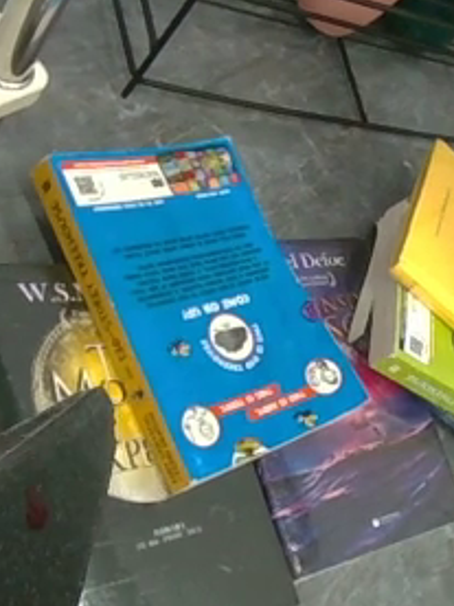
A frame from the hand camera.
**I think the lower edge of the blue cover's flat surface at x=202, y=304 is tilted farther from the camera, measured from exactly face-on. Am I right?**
no

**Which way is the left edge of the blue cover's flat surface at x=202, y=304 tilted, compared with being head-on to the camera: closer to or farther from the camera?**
closer

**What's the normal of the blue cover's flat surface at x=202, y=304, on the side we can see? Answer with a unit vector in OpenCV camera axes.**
(0.50, -0.43, -0.75)

